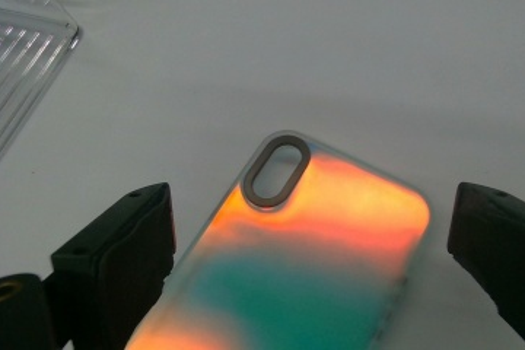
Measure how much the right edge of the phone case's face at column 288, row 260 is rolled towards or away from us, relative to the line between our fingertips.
6° towards us.

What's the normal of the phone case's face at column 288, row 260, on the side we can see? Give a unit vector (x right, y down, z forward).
(-0.15, -0.37, -0.92)

